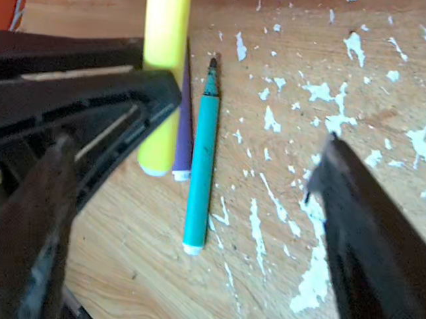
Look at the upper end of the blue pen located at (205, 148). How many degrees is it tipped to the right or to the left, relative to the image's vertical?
6 degrees right
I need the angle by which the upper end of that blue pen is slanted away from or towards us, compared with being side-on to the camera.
9 degrees towards
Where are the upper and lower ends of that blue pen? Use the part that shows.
(215, 58) and (193, 255)
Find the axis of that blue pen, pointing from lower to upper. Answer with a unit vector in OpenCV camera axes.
[0.13, -0.98, -0.17]
